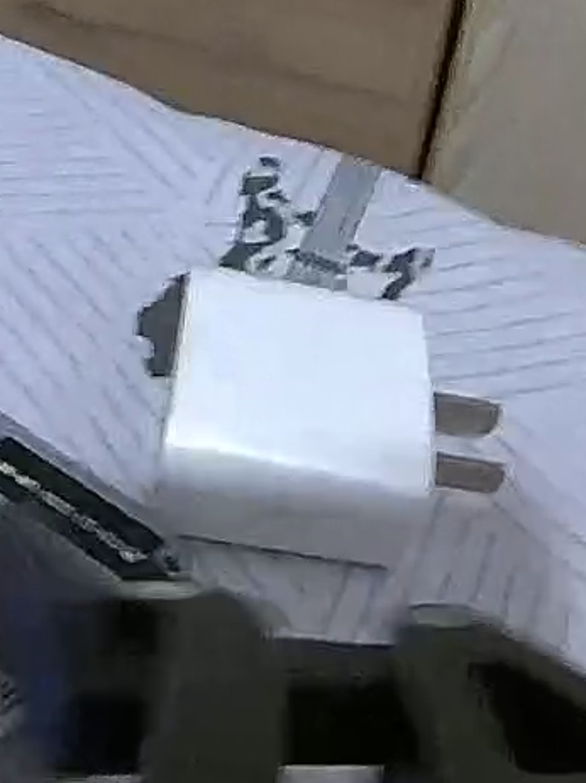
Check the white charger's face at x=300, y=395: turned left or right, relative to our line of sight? Right
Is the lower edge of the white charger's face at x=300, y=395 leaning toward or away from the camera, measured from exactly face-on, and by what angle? 39° toward the camera
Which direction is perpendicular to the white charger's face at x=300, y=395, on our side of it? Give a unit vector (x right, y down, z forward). [0.25, -0.61, -0.75]
